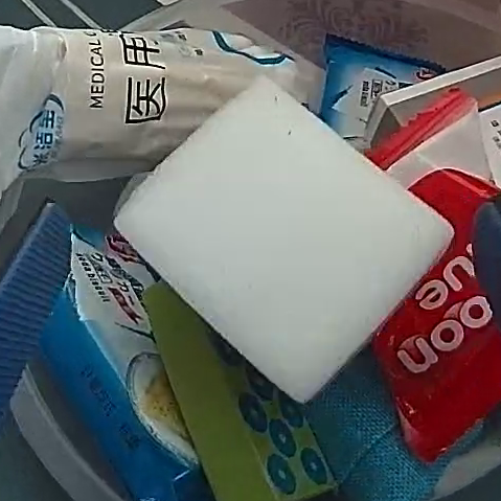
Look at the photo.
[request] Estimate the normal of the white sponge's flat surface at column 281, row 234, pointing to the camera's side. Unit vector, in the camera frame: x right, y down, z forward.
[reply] [-0.03, -0.35, -0.94]
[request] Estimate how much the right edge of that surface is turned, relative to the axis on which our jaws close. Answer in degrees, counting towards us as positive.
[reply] 1
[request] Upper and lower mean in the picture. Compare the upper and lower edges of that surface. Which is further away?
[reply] Upper.
